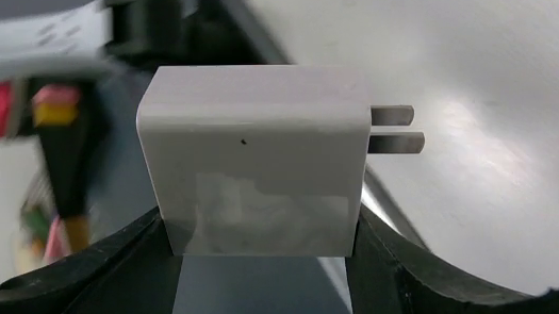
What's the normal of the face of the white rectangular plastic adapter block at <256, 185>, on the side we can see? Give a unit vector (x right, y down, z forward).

x=-0.02, y=0.63, z=-0.77

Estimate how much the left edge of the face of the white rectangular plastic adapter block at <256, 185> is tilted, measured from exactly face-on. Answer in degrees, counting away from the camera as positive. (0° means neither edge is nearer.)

5

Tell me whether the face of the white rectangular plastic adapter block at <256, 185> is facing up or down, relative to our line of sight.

Down.

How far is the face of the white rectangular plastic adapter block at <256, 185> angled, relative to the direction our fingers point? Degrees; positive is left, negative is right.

1

